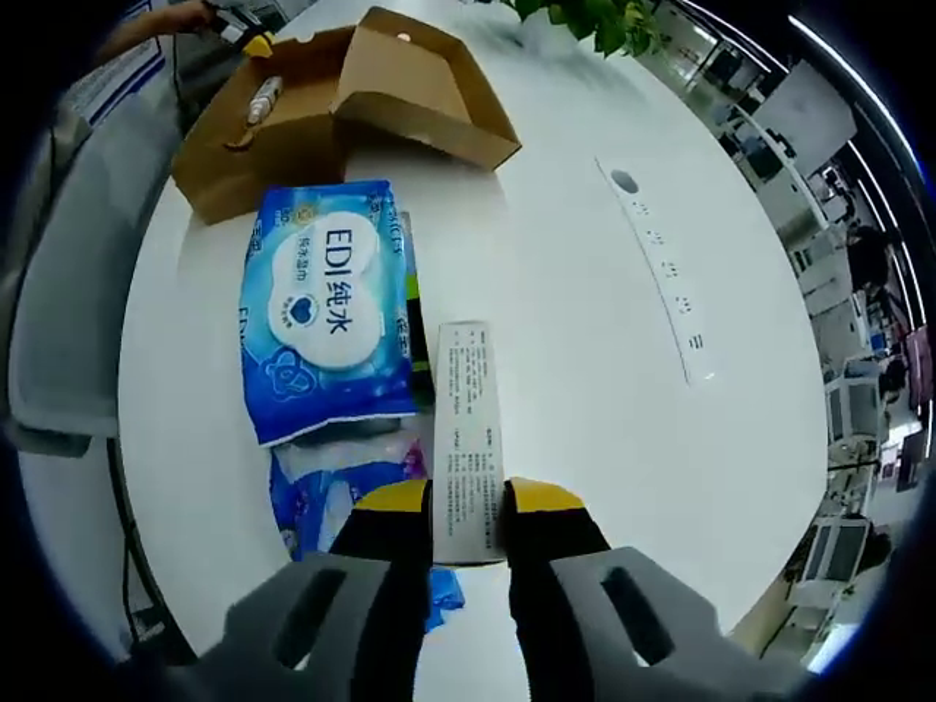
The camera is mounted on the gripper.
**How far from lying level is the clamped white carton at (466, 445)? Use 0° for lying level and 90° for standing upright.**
23 degrees

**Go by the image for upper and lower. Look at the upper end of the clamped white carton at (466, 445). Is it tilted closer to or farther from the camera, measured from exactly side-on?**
farther

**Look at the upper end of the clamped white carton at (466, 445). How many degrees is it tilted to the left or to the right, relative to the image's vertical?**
0 degrees

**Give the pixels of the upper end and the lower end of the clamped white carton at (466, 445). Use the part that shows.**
(466, 322) and (466, 567)

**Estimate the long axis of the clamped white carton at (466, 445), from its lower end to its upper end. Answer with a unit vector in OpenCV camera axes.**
(0.00, -0.79, 0.61)

